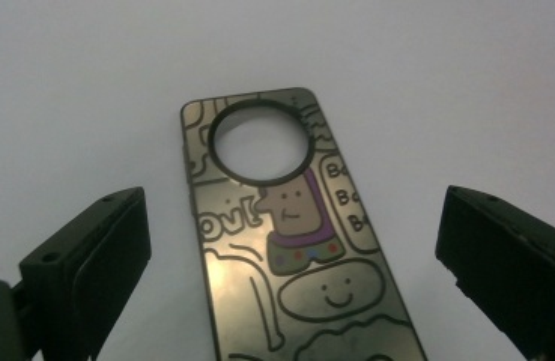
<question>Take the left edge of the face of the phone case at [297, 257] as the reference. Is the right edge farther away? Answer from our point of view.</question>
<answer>yep</answer>
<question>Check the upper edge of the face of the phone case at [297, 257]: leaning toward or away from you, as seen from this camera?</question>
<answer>away</answer>
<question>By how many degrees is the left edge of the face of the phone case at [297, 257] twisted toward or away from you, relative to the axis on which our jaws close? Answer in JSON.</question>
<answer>{"direction": "toward", "degrees": 3}</answer>
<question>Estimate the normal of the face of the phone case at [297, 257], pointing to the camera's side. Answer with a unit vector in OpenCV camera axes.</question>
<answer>(0.11, -0.48, -0.87)</answer>
